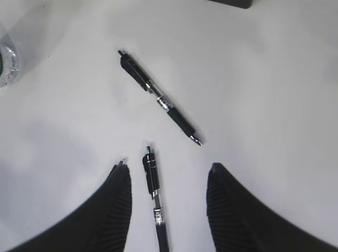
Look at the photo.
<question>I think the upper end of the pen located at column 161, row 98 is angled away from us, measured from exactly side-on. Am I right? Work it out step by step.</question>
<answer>Ends: upper column 118, row 51; lower column 202, row 144
Axis, lower to upper (right, down, forward): (-0.67, -0.74, 0.09)
Result: yep</answer>
